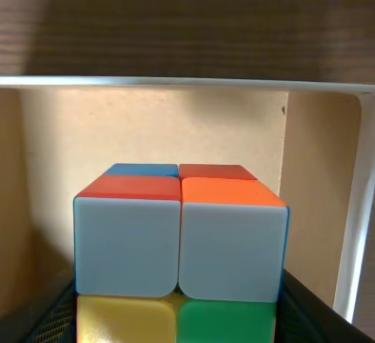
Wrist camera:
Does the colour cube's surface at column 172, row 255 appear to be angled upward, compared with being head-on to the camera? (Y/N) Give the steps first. Normal (right, down, forward): (0.03, 0.19, -0.98)
Result: N
